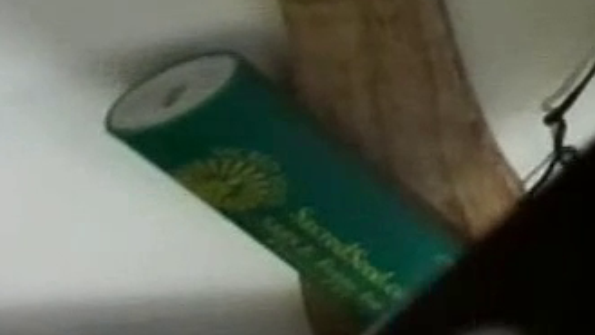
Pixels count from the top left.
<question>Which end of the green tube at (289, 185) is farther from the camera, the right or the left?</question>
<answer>The right end</answer>
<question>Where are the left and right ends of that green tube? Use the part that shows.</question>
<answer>(150, 69) and (422, 298)</answer>
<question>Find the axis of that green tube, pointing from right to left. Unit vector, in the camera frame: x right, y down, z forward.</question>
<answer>x=-0.61, y=-0.57, z=-0.56</answer>
